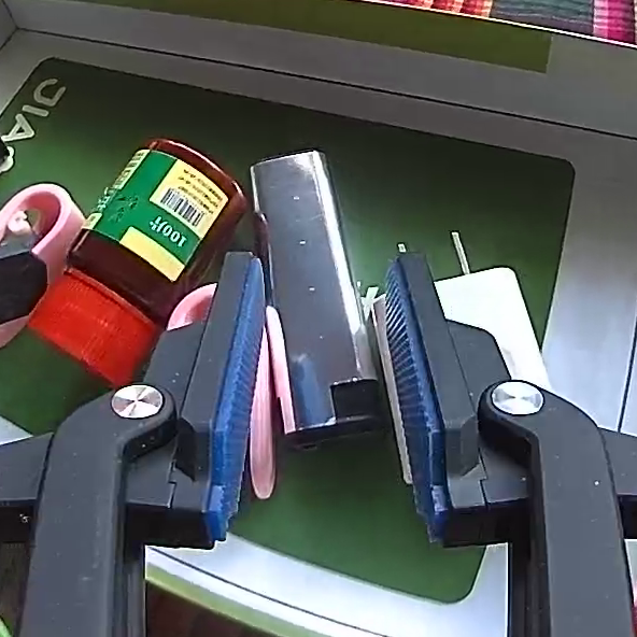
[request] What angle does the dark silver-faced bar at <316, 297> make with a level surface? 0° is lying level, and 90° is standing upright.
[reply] 2°
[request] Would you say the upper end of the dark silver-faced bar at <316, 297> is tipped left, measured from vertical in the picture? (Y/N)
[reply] Y
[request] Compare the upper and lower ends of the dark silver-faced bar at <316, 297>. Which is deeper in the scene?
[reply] upper
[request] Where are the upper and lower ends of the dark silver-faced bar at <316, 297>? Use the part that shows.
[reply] <286, 155> and <348, 438>
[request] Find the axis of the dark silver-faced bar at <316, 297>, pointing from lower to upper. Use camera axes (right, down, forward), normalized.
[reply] [-0.19, -0.90, 0.38]
